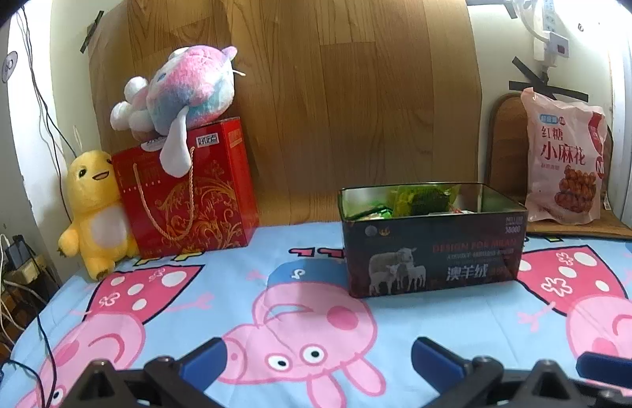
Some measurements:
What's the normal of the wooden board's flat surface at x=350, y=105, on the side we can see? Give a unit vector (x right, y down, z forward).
(-0.10, 0.38, -0.92)
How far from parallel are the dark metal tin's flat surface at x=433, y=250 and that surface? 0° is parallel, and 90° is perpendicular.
7 degrees
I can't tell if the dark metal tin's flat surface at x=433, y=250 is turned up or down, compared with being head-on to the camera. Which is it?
down
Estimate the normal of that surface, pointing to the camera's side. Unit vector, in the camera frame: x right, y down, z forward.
(-0.03, 0.29, -0.96)
